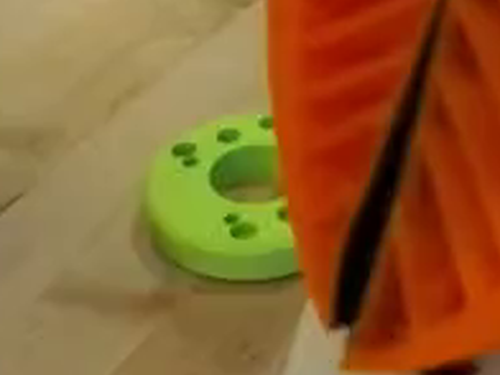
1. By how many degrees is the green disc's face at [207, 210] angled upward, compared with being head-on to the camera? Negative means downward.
47
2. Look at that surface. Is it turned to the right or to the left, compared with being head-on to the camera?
left
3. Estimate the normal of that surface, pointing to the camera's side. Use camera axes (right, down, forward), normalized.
x=-0.09, y=-0.75, z=-0.66
